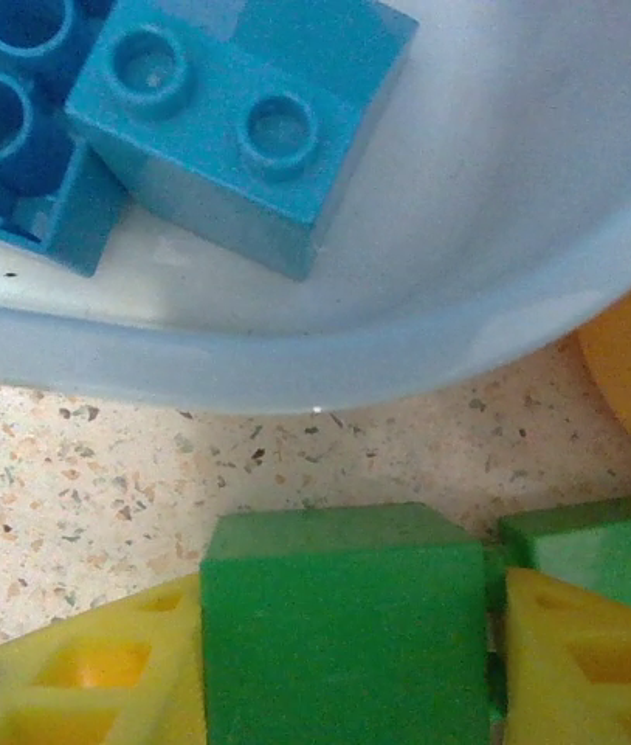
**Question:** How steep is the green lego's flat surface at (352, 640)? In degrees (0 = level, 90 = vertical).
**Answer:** 3°

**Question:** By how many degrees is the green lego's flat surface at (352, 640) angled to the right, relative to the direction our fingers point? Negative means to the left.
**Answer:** 5

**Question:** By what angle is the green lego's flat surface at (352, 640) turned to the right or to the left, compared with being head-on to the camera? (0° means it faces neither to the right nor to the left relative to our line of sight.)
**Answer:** to the right by 4°

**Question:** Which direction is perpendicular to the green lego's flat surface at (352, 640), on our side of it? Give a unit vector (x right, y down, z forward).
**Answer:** [0.01, -0.06, -1.00]

